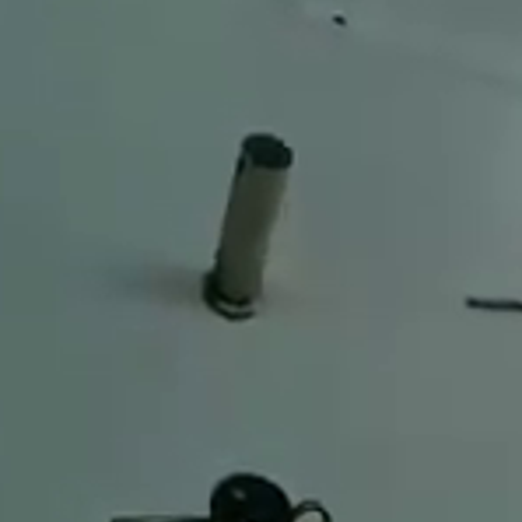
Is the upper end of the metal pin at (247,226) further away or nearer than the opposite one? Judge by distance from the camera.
nearer
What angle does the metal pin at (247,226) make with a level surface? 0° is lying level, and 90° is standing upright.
88 degrees
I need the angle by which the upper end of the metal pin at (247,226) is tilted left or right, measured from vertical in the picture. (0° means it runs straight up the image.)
right by 14 degrees
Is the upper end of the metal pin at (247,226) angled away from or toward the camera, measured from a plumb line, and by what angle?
away by 1 degree
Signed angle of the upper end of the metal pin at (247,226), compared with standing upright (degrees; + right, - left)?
0
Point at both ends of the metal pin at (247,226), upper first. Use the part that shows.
(272,136) and (227,317)
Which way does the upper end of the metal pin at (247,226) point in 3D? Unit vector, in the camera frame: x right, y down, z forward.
(0.21, -0.74, -0.64)
